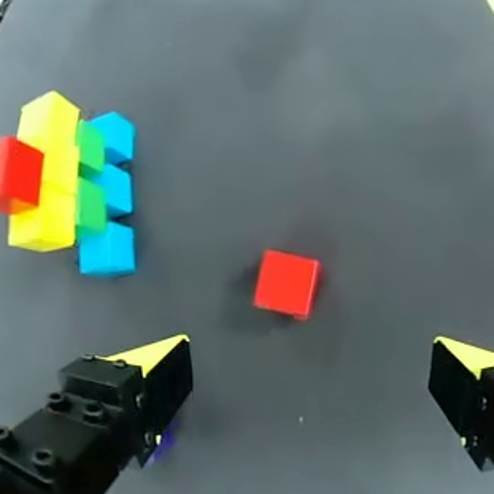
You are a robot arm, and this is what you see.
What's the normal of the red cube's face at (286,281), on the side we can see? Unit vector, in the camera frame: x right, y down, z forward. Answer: [-0.25, -0.11, -0.96]
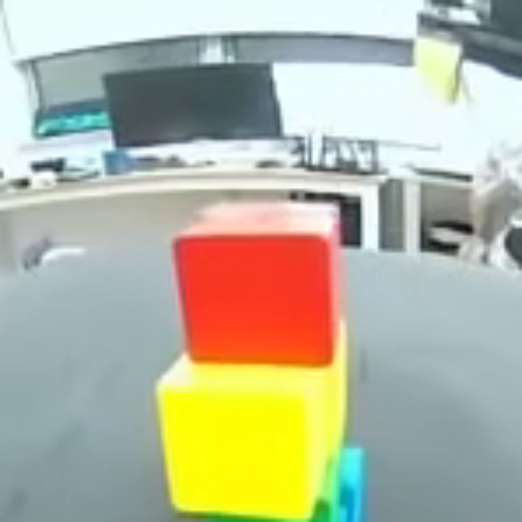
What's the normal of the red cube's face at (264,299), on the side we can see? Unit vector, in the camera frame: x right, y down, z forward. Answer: [-0.06, 0.11, -0.99]
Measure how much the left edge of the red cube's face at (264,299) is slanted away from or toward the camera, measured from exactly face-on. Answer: 4 degrees away
